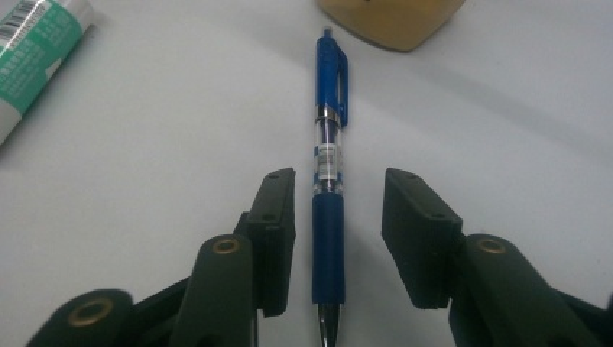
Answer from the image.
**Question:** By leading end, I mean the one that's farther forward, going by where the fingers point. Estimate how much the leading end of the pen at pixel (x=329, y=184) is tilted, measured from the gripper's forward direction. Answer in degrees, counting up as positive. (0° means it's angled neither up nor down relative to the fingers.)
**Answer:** 45

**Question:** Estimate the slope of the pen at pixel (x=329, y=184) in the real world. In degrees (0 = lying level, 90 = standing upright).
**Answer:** 0°

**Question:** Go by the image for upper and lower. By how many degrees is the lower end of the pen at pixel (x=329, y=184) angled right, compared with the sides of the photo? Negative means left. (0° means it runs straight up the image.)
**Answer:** -1

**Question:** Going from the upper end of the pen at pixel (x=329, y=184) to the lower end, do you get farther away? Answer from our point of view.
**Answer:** Nope

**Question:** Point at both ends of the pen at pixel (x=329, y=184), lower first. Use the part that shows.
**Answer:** (x=325, y=346) and (x=332, y=28)

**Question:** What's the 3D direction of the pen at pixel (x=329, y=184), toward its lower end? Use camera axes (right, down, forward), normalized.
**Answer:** [-0.05, 0.89, -0.46]

